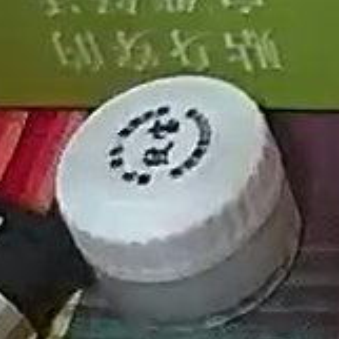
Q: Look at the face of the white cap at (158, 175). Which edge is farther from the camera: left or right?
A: the left edge
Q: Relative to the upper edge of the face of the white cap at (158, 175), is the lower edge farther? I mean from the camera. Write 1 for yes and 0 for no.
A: 0
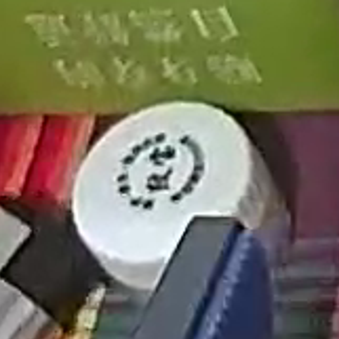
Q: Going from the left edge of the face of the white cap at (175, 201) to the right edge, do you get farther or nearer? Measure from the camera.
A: nearer
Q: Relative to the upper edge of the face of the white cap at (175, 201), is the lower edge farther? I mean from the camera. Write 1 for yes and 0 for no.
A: 0
